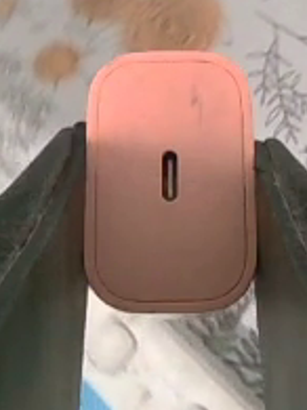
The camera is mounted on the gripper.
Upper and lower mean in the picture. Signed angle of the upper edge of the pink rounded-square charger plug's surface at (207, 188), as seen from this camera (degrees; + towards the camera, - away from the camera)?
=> -5
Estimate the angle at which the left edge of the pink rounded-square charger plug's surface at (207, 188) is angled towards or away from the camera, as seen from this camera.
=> away from the camera by 1 deg
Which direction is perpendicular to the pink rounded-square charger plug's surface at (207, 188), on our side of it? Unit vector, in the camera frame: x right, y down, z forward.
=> [-0.08, -0.06, -0.99]
